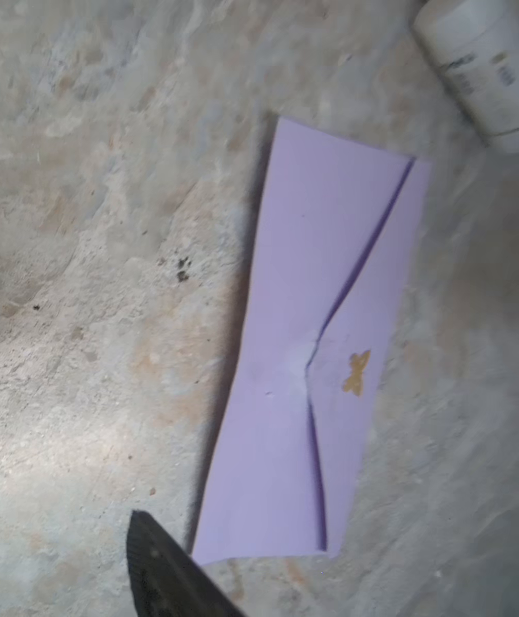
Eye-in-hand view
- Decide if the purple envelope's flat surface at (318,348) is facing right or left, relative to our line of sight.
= right
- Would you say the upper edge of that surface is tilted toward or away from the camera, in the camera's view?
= toward the camera
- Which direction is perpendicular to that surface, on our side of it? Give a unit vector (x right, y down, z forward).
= (0.73, 0.12, -0.68)
